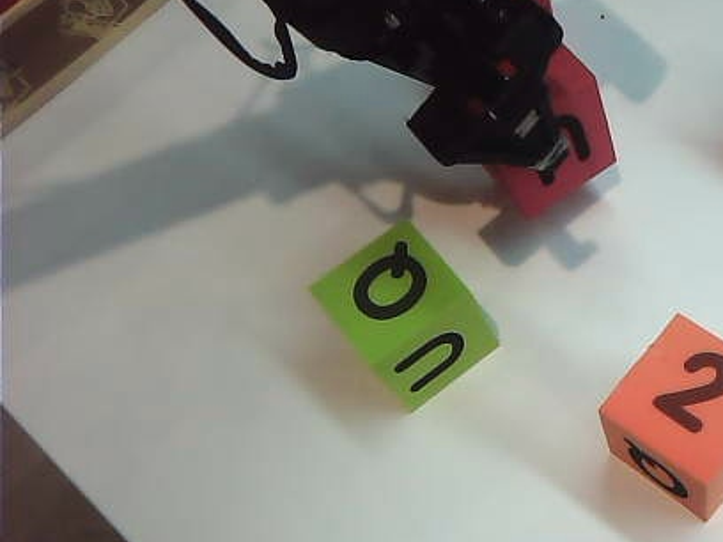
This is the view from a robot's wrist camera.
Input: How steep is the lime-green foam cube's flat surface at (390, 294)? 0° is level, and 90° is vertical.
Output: 0°
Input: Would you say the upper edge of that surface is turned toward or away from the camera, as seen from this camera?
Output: Away
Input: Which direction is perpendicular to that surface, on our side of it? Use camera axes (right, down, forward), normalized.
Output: x=-0.36, y=-0.51, z=-0.78
